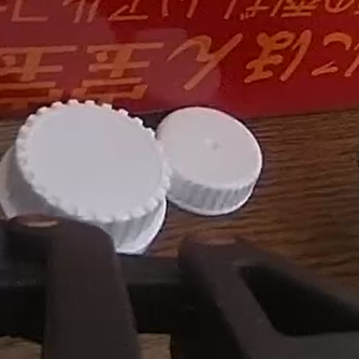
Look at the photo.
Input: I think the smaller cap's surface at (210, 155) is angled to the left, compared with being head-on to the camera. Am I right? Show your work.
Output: Normal (right, down, forward): (0.36, -0.58, -0.73)
Result: no
